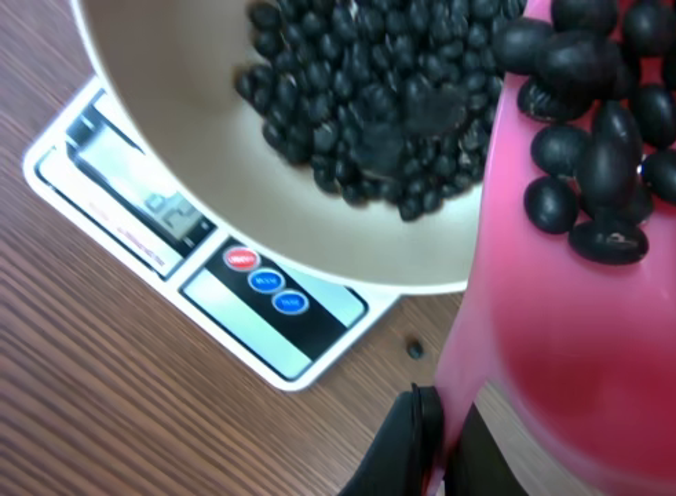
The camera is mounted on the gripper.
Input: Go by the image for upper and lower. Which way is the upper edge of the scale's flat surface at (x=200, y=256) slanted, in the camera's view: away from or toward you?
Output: Toward
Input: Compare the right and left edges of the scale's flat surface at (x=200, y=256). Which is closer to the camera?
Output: Right
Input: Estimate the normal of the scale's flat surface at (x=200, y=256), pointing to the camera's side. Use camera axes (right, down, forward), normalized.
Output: x=-0.11, y=0.22, z=-0.97
